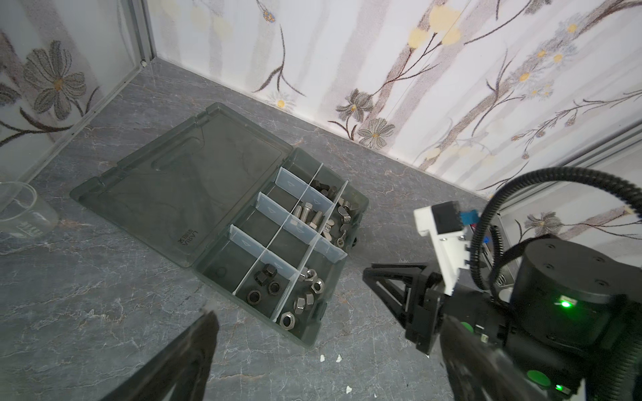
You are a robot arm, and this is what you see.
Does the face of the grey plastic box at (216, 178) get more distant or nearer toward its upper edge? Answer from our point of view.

More distant

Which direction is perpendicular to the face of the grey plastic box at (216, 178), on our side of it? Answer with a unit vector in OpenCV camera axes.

[0.37, -0.48, -0.80]

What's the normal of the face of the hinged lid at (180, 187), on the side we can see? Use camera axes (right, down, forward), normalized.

[0.37, -0.48, -0.79]

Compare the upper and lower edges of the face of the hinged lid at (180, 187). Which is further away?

The upper edge

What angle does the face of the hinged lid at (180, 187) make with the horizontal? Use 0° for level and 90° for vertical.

1 degree

